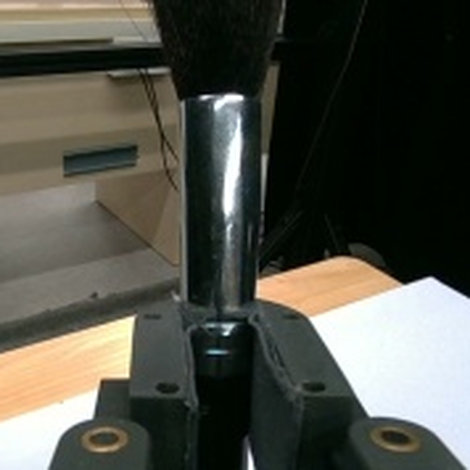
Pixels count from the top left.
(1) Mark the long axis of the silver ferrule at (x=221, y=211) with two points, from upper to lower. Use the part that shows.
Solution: (x=218, y=95) and (x=223, y=320)
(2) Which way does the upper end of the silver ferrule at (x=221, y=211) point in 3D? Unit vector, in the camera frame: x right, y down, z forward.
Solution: (-0.02, -1.00, -0.07)
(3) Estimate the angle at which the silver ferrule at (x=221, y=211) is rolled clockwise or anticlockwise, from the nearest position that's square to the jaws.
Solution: 2° anticlockwise
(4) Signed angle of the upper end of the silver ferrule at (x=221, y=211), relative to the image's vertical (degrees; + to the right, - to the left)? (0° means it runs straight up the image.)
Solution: -1
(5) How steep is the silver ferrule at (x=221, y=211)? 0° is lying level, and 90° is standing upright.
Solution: 68°
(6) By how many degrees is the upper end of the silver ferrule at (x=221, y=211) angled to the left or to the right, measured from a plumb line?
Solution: 8° left
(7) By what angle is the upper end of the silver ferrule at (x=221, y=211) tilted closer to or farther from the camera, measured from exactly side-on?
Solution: 2° closer
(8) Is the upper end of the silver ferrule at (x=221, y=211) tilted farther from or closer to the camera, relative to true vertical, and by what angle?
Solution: 20° farther
